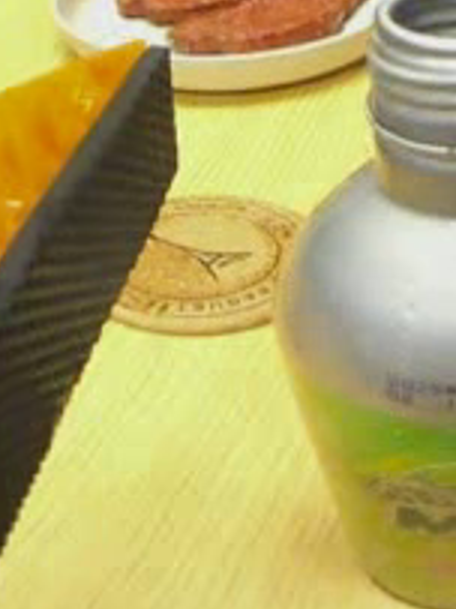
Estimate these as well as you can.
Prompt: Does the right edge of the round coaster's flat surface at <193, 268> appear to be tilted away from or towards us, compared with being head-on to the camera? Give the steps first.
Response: Normal (right, down, forward): x=-0.22, y=-0.71, z=-0.67
Result: Towards

